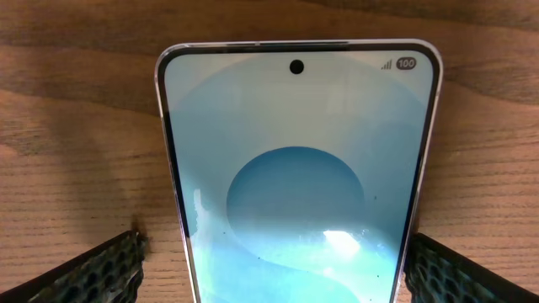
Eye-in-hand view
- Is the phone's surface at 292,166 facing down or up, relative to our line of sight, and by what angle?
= down by 25 deg
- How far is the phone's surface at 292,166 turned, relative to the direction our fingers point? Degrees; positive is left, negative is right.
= 0
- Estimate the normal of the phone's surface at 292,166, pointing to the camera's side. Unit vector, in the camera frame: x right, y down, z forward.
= x=-0.02, y=0.36, z=-0.93
